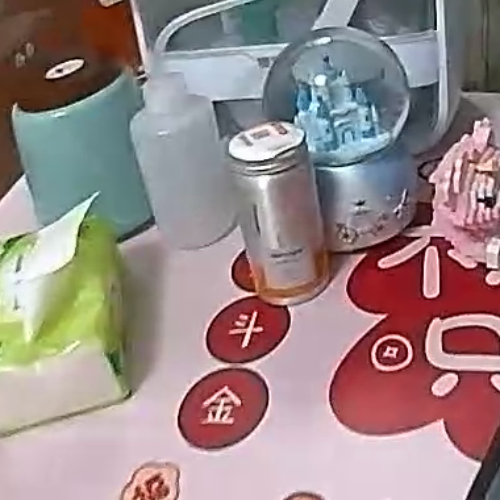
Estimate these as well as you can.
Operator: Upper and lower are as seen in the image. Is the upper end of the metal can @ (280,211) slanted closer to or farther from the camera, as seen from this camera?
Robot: Closer
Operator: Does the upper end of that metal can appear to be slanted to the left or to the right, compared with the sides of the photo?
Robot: Left
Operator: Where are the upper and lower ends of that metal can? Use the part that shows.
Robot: (267,122) and (294,300)
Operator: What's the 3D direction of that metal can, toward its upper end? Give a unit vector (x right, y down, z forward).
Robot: x=-0.17, y=-0.86, z=-0.49
